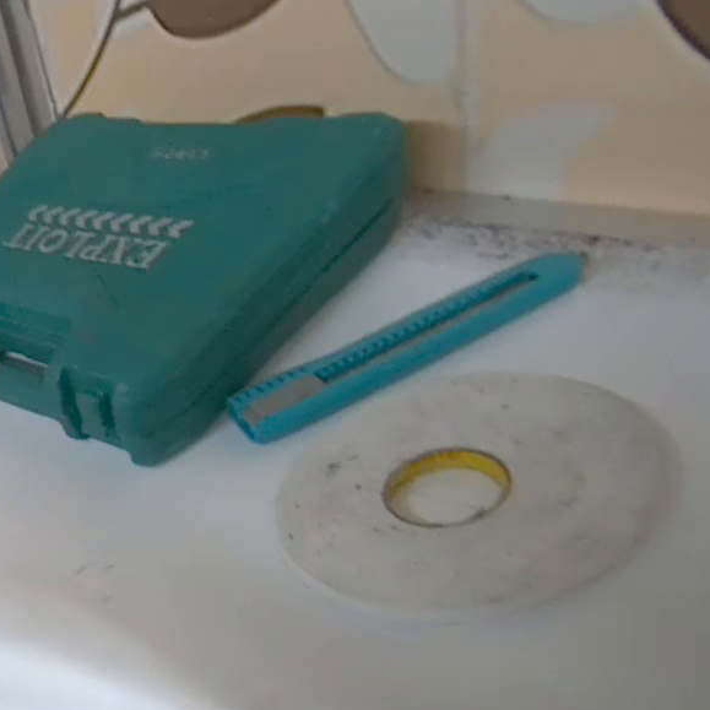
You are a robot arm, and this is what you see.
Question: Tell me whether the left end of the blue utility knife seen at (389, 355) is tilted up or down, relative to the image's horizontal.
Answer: Down.

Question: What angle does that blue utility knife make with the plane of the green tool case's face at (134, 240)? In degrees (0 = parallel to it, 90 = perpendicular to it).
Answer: 3 degrees.

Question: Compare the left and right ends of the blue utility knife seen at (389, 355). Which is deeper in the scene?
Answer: Right.

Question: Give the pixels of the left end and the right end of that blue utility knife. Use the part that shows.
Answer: (234, 431) and (583, 259)

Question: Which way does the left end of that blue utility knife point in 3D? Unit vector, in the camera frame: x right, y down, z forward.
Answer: x=-0.84, y=0.38, z=-0.39

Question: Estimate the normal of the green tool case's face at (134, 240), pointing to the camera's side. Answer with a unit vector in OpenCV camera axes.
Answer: x=-0.09, y=-0.74, z=-0.67

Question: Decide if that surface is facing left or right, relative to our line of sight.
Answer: Left.

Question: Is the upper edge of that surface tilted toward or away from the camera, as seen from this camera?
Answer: Away.

